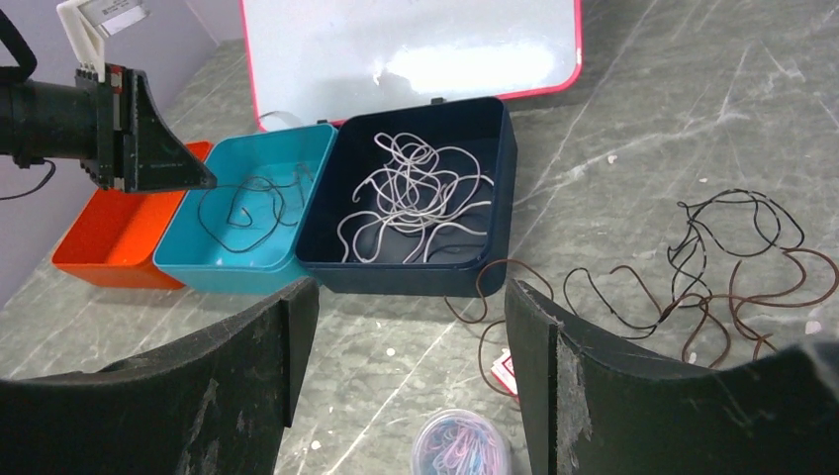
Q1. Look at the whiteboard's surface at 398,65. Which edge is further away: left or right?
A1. The left edge

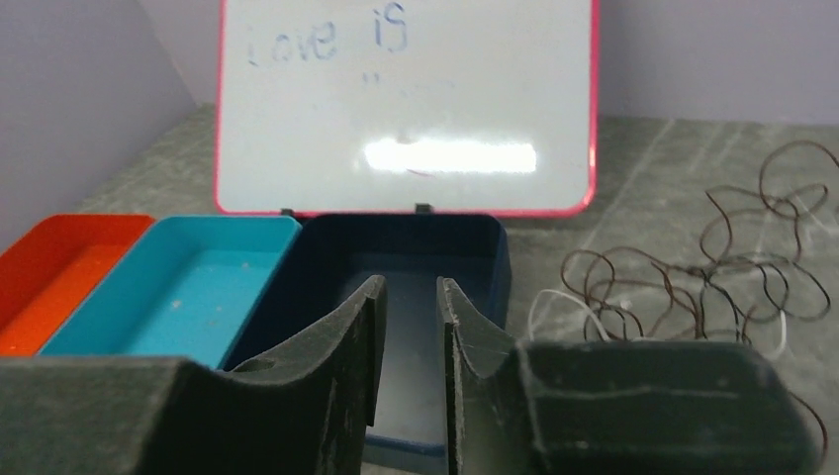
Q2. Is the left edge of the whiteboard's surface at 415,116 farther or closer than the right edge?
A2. Farther

